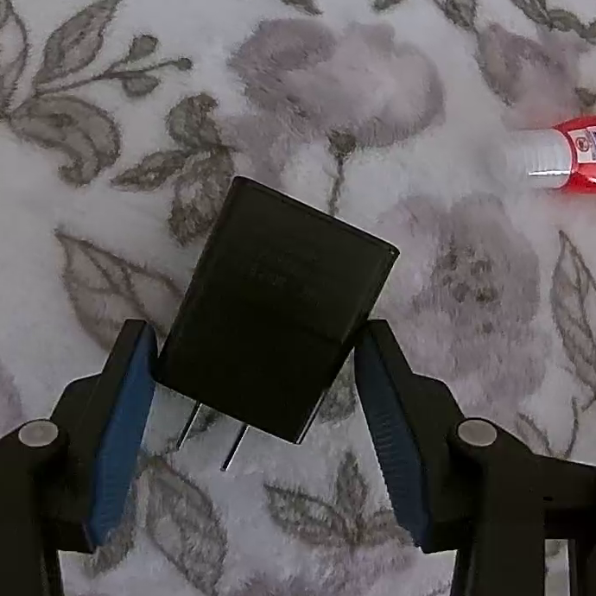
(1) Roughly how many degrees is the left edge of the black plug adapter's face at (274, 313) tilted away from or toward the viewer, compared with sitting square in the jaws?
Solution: away by 2°
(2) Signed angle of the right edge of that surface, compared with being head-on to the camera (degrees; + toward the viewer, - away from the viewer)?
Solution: -1
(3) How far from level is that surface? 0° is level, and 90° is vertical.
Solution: 13°
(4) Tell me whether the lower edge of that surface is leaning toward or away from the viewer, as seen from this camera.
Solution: away
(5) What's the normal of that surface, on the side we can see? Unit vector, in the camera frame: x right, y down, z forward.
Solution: x=0.07, y=0.14, z=-0.99
